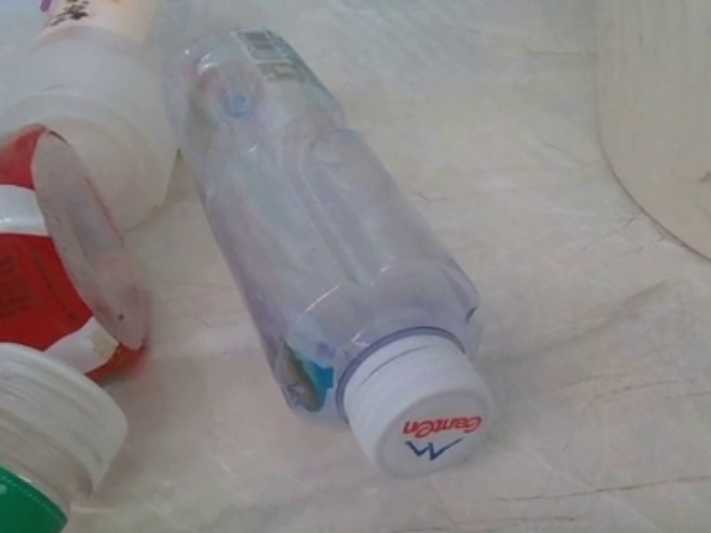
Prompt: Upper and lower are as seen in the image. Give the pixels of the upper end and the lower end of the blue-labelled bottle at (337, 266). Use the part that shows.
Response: (212, 35) and (446, 468)

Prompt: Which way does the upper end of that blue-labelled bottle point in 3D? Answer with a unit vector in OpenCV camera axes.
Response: x=-0.34, y=-0.60, z=0.72

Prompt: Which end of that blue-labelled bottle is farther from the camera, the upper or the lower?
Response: upper

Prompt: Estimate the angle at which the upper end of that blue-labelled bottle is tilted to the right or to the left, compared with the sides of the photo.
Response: 28° left

